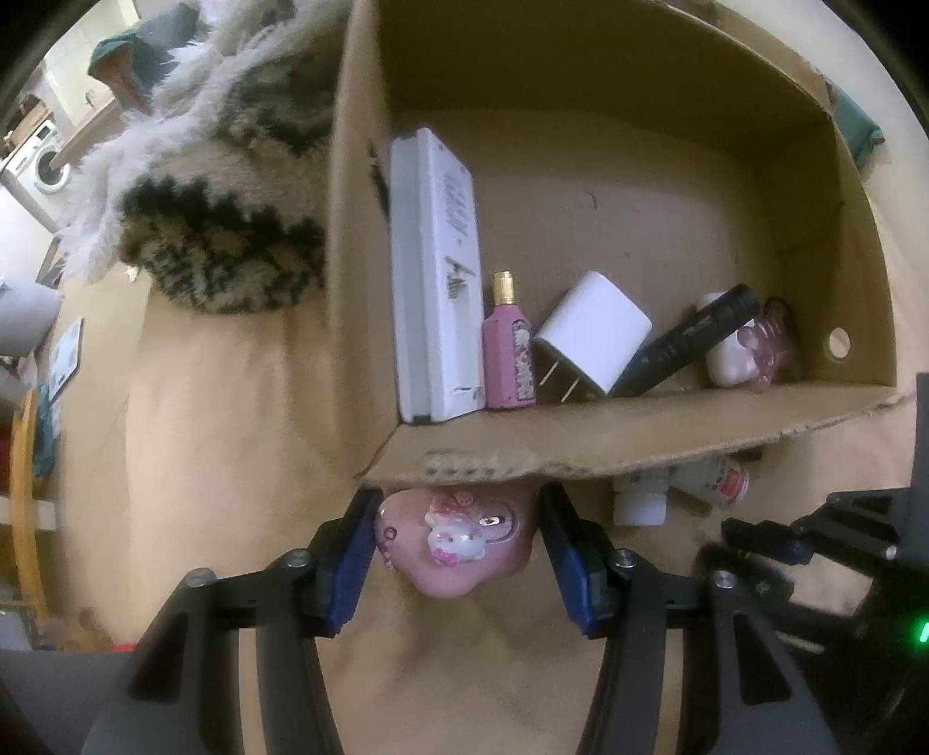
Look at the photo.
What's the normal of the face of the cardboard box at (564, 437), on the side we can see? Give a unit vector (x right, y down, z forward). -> [-0.04, -1.00, -0.09]
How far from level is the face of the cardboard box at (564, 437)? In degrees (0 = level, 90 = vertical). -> 66°
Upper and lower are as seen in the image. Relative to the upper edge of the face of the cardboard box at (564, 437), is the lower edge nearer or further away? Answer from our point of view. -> nearer
